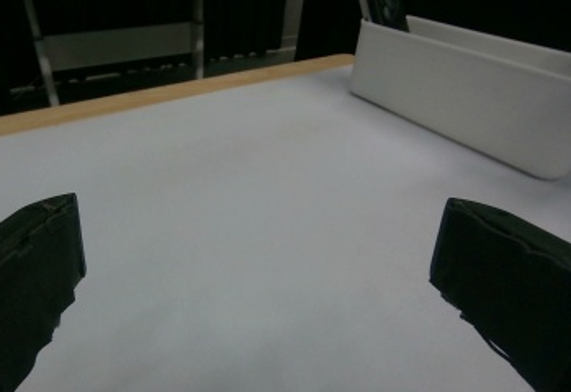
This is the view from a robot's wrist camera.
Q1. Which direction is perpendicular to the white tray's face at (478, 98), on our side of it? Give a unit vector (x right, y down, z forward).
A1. x=-0.75, y=0.35, z=-0.56

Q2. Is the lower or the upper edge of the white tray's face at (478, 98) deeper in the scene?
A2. Lower.

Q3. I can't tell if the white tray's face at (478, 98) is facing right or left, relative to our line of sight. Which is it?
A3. Left.

